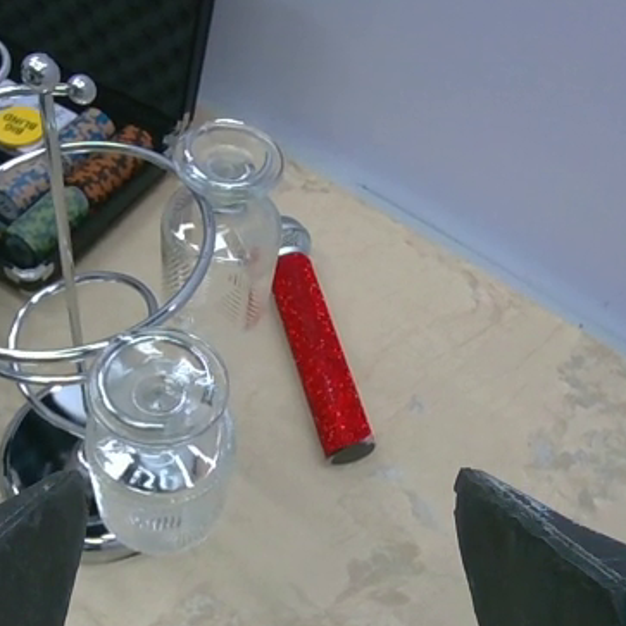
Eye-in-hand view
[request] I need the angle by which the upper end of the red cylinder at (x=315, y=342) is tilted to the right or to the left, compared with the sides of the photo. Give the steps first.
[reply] Ends: upper (x=278, y=218); lower (x=351, y=462)
Result: 17° left
